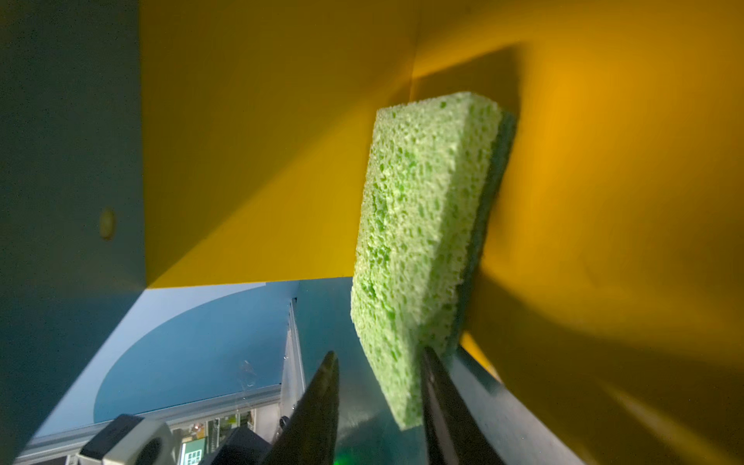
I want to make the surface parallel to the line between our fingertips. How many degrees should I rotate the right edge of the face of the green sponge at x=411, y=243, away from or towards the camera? Turn it 63 degrees away from the camera
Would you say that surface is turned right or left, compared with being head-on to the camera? Left
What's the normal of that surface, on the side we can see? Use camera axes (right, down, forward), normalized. (-0.89, -0.02, -0.45)
